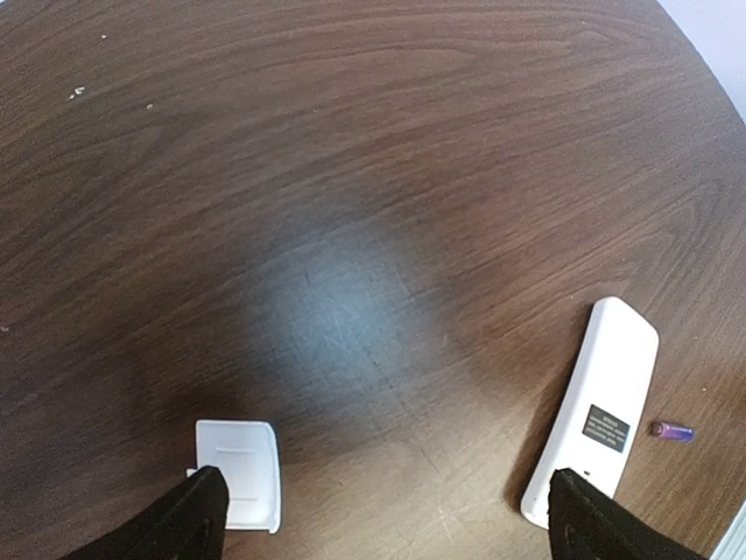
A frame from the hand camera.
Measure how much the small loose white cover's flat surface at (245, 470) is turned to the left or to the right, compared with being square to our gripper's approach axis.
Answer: 13 degrees right
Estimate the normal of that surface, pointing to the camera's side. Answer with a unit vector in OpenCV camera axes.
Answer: (0.15, -0.27, -0.95)
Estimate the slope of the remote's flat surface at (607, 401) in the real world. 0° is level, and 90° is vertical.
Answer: 1 degree
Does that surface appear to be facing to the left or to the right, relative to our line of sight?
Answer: right
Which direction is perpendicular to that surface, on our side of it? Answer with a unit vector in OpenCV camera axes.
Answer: (0.23, -0.25, -0.94)
